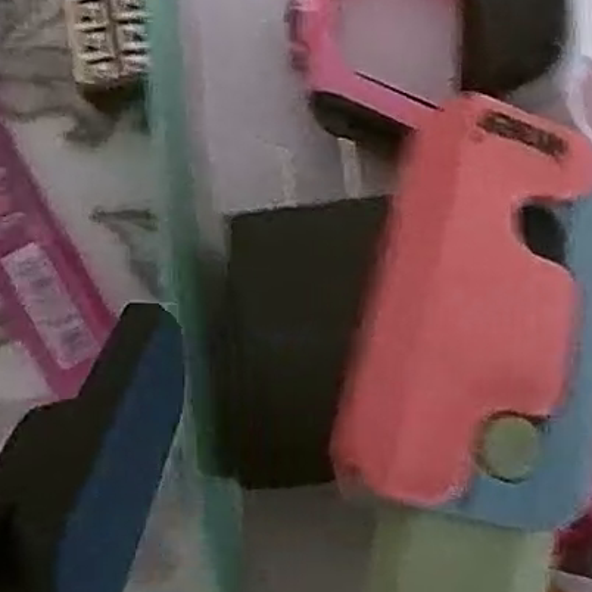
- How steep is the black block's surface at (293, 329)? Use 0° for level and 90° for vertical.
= 2°
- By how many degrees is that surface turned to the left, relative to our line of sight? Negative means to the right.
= 2
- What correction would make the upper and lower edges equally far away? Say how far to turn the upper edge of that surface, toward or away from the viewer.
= turn it 7° toward the viewer
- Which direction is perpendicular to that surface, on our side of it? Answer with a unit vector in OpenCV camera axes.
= x=-0.04, y=-0.16, z=-0.99
